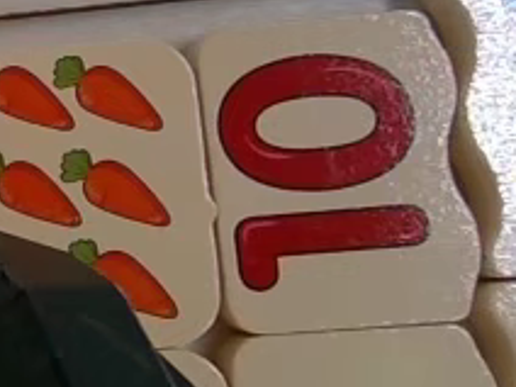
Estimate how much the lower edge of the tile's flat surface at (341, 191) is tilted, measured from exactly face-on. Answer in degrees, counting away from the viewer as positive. -4
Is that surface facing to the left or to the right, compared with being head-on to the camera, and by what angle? to the right by 25°
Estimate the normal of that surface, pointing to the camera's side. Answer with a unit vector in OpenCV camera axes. [0.37, -0.06, -0.93]
